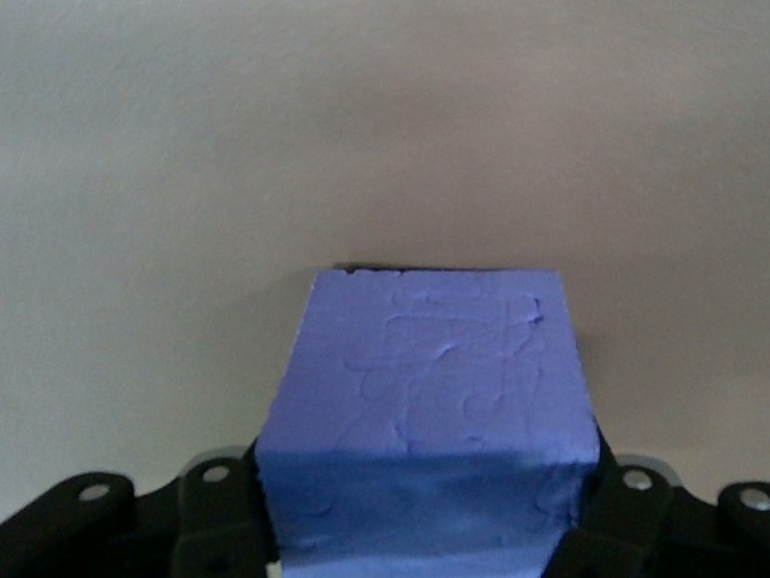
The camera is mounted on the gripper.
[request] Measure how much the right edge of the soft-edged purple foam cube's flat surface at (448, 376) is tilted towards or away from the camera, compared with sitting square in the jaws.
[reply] 6 deg away
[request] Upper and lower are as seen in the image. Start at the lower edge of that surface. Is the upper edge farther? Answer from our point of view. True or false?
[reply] true
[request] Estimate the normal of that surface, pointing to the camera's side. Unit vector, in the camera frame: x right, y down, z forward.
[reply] [0.01, -0.81, -0.59]
